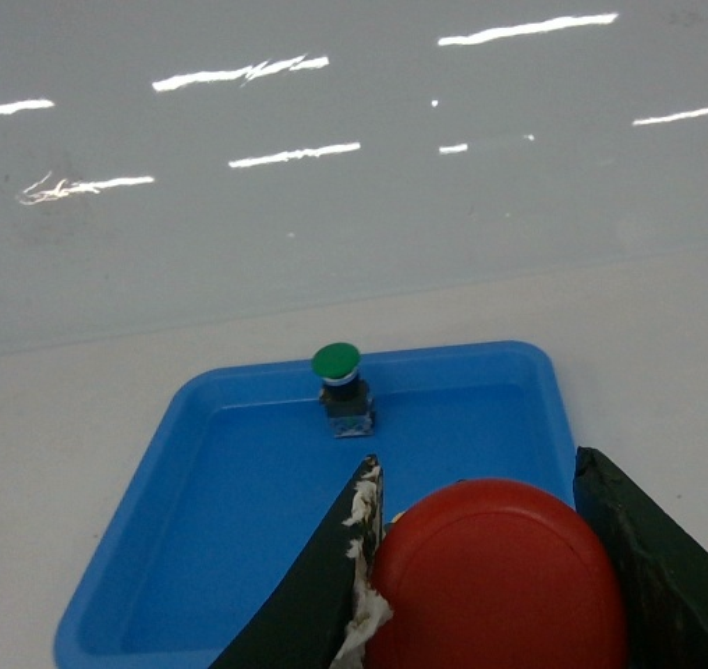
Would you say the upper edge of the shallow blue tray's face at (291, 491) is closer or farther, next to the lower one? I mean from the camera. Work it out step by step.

Normal (right, down, forward): [-0.20, -0.79, -0.58]
Result: farther

